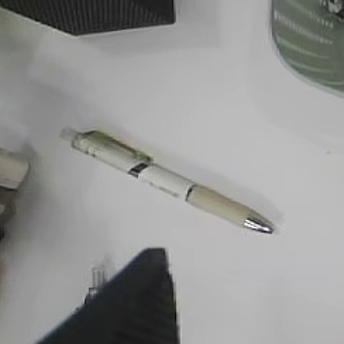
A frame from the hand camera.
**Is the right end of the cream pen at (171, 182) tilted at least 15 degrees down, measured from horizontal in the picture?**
yes

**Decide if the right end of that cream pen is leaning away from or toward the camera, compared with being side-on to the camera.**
toward

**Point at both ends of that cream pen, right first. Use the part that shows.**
(272, 233) and (64, 128)

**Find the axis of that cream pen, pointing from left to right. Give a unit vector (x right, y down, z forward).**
[0.81, 0.42, -0.41]

